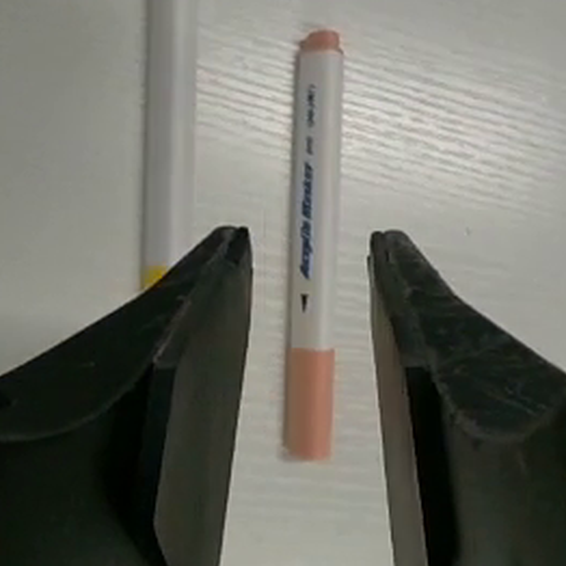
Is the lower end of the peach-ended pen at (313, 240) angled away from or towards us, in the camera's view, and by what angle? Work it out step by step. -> Ends: lower (305, 459); upper (320, 30)
Axis, upper to lower (right, down, forward): x=-0.04, y=1.00, z=0.00
Result: 3 degrees towards
